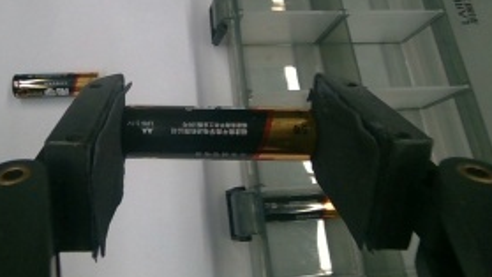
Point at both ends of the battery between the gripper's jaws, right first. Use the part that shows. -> (314, 138) and (122, 129)
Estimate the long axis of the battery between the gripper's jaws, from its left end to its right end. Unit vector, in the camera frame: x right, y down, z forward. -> (0.99, 0.03, 0.14)
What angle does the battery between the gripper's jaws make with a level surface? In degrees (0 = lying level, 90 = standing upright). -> 5 deg.
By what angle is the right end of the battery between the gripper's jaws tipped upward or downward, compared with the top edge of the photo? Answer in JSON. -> {"direction": "down", "degrees": 3}
